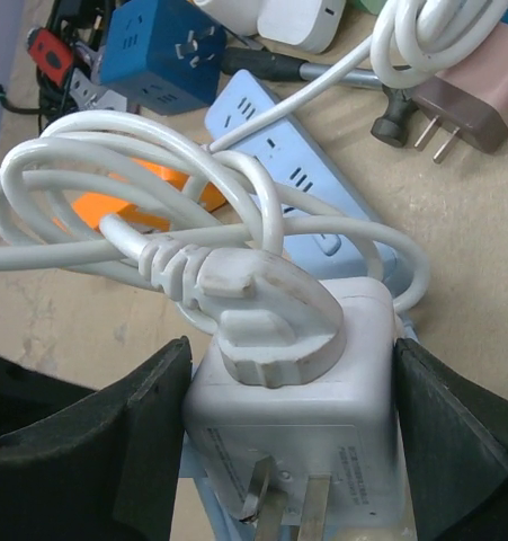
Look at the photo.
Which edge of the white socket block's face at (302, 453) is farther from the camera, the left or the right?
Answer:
Left.
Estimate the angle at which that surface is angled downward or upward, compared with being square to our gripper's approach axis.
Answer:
13° up.
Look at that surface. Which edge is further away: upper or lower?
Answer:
Lower.
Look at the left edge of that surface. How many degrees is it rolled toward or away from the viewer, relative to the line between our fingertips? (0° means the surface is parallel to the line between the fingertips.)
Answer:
7° away.
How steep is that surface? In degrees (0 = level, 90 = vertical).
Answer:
52°.
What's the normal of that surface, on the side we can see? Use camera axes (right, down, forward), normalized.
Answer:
x=-0.19, y=0.54, z=-0.82
